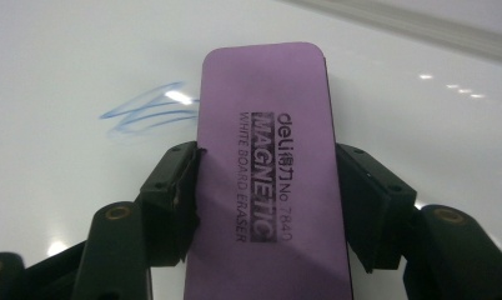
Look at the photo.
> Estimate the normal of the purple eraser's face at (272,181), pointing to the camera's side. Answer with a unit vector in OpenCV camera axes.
[-0.07, -0.30, -0.95]
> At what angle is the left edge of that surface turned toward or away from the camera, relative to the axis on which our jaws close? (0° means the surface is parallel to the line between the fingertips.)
7 degrees away from the camera.
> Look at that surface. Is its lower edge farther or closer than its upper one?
Closer.
